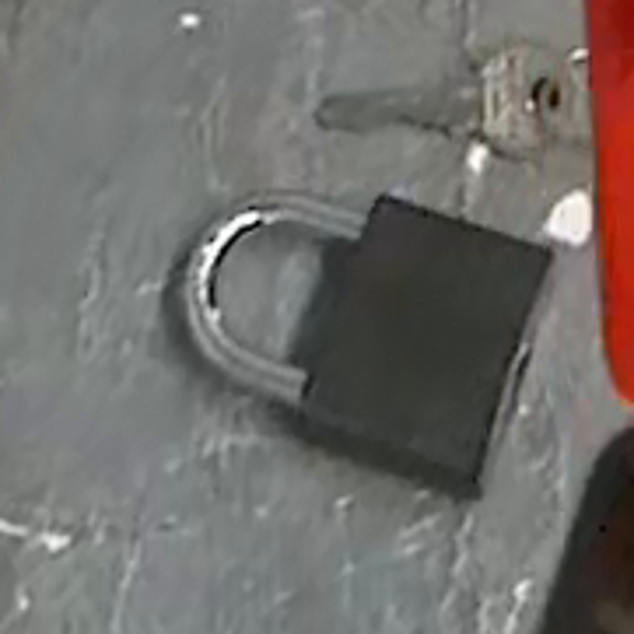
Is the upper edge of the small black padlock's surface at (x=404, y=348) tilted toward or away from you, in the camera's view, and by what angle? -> away by 20°
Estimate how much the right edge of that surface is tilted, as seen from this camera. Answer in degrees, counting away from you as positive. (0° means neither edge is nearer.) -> -6
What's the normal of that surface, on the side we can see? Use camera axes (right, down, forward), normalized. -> [-0.12, -0.36, -0.92]
